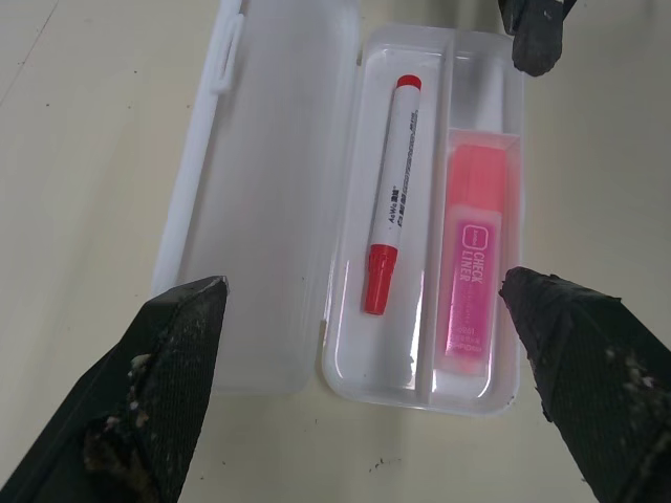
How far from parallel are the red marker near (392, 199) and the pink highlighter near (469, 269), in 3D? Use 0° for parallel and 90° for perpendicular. 1°
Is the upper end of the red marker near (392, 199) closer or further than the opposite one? Further
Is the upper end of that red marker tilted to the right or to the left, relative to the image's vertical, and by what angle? 8° to the right
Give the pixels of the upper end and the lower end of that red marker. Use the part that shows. (409, 74) and (375, 314)
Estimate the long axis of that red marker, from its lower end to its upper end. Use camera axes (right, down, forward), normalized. x=0.16, y=-0.96, z=0.24
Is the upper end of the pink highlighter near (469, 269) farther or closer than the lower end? Farther
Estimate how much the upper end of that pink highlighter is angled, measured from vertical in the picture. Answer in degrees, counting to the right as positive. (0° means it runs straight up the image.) 4
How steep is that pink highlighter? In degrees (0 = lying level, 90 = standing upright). 1°
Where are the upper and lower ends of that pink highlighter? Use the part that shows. (477, 144) and (459, 394)
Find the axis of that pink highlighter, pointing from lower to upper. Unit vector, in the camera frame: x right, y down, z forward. x=0.14, y=-0.96, z=0.24
